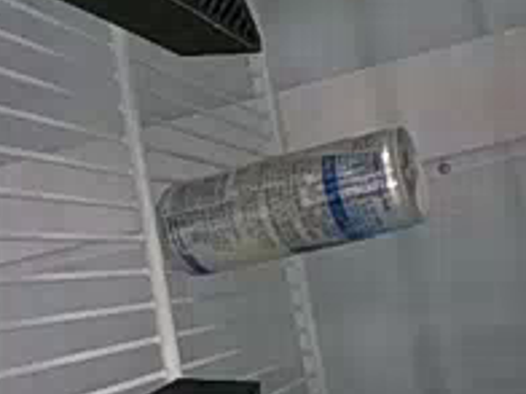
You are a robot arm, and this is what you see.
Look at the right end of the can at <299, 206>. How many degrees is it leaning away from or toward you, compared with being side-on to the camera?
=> Toward by 25°.
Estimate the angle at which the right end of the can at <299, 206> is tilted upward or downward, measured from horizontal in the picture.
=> Up by 15°.
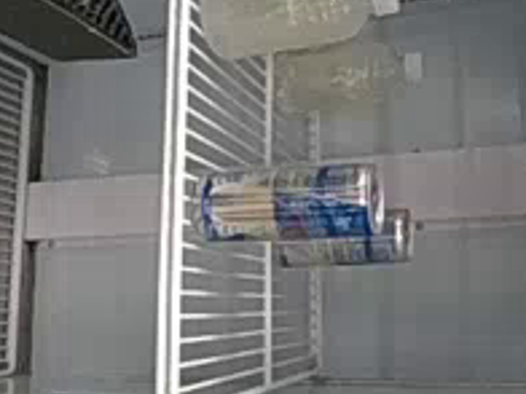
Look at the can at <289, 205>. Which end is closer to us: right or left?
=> Right.
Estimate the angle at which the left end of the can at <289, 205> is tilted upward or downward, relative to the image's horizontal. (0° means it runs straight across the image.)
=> Down by 3°.
